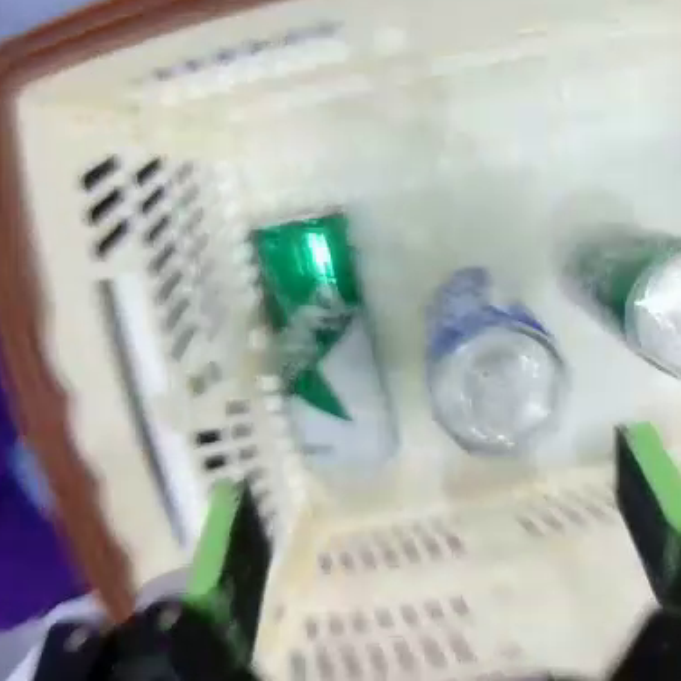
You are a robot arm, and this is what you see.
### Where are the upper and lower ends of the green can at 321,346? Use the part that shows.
294,219 and 350,473

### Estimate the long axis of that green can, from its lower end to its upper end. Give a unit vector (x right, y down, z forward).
[-0.19, -0.93, -0.32]

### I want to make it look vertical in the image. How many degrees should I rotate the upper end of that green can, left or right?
Turn it right by 12°.

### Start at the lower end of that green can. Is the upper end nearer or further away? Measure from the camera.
Nearer.

